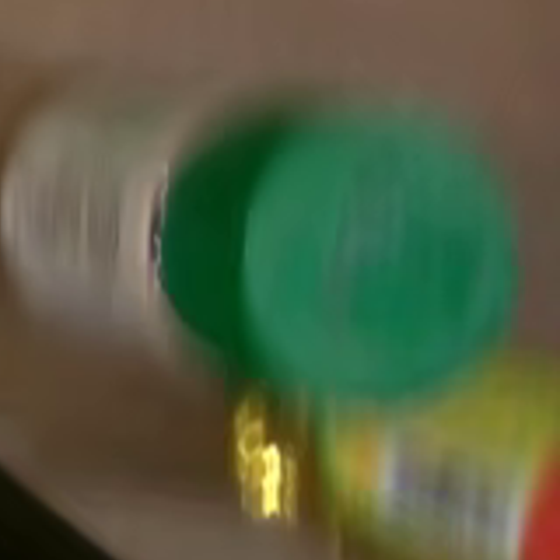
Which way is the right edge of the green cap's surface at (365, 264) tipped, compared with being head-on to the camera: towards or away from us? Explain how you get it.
Normal (right, down, forward): x=0.65, y=0.14, z=-0.75
Result: away
